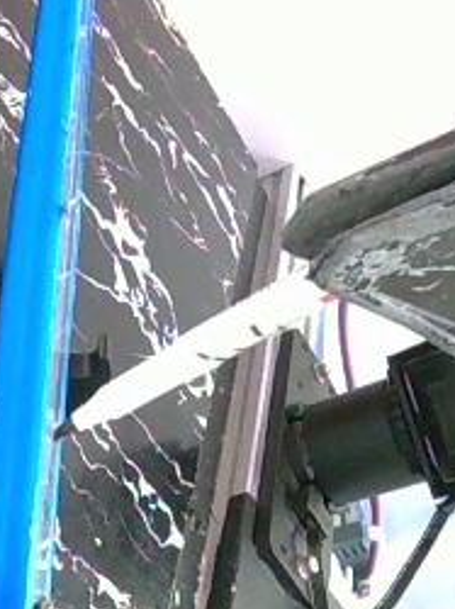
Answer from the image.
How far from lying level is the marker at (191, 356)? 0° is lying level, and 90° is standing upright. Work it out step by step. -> Ends: left (69, 425); right (321, 282)
Axis, right to left (right, down, forward): x=-0.86, y=0.49, z=0.14
Up: x=0.86, y=-0.37, z=-0.36
Result: 76 deg
